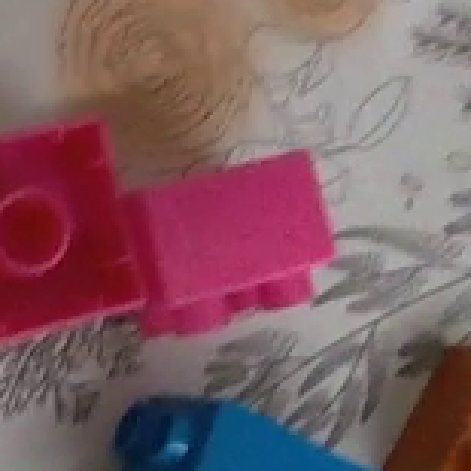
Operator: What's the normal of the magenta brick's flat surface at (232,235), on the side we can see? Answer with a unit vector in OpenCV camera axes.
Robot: x=0.40, y=-0.14, z=-0.90
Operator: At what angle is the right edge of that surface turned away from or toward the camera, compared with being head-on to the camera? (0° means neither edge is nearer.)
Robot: Away by 24 degrees.
